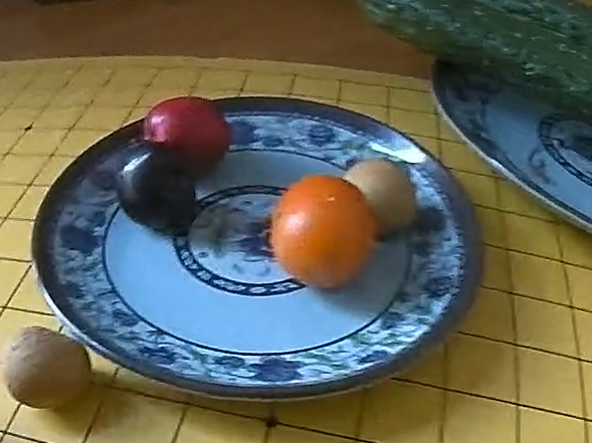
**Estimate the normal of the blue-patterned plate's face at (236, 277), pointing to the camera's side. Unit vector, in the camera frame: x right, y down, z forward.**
[0.03, -0.77, -0.63]

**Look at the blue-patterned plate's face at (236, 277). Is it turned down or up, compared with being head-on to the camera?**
Up.

